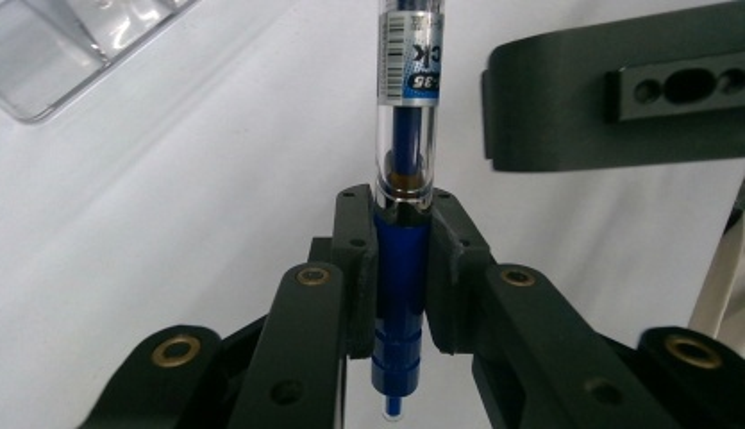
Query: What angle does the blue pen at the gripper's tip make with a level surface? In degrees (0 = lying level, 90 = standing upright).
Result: 26°
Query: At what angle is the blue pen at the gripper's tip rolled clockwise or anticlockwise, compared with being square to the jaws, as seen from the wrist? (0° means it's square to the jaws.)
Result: clockwise by 1°
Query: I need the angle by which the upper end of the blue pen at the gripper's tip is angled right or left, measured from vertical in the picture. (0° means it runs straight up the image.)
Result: right by 2°
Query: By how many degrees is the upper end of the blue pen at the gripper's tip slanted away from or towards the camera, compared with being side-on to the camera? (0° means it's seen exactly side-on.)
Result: towards by 12°
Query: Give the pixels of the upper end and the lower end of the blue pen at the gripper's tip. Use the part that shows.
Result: 410,0 and 395,419
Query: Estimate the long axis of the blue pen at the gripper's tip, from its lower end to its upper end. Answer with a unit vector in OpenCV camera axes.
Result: x=0.02, y=-0.98, z=-0.17
